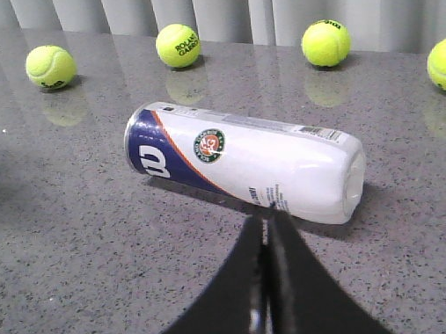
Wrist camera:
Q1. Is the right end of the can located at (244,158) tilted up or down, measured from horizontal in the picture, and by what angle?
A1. 13° down.

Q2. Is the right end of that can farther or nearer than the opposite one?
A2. Nearer.

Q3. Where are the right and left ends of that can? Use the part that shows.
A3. (363,185) and (125,131)

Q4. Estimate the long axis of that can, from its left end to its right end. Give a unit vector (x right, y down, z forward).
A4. (0.84, 0.21, -0.51)

